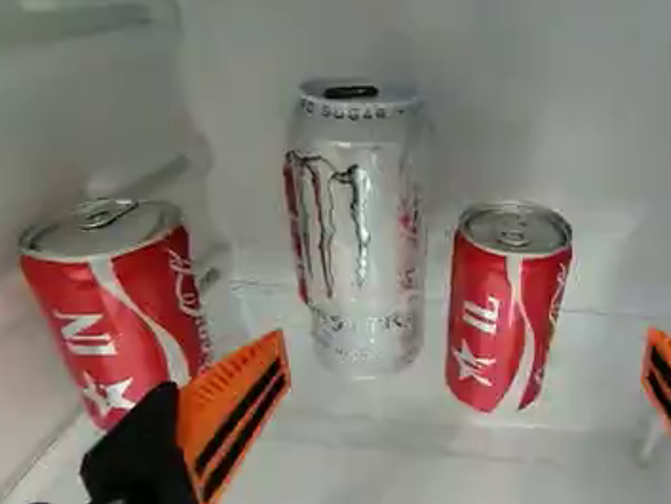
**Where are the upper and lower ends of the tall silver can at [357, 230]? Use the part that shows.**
[347, 78] and [367, 378]

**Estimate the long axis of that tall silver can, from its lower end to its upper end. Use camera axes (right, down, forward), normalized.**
(-0.08, -0.86, -0.50)

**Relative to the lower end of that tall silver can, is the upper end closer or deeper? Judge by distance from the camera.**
Closer.

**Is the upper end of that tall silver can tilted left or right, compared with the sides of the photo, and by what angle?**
4° left.

